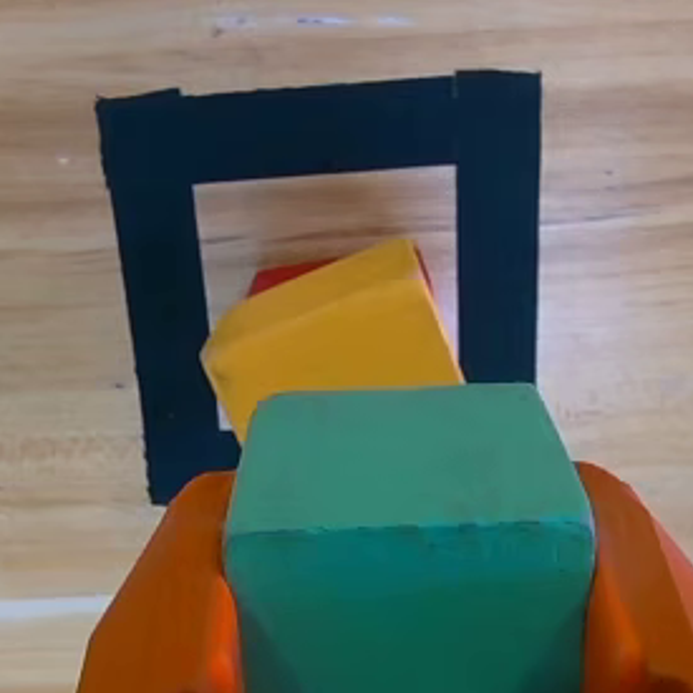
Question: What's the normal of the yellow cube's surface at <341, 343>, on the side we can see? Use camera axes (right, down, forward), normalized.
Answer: (0.00, 0.23, -0.97)

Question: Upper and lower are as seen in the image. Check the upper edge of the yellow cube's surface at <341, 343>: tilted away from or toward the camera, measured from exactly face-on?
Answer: Toward

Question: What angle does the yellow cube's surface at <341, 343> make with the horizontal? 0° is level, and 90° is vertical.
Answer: 3°

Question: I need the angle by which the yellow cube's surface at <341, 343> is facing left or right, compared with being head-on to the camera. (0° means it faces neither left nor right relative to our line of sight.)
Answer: 0°

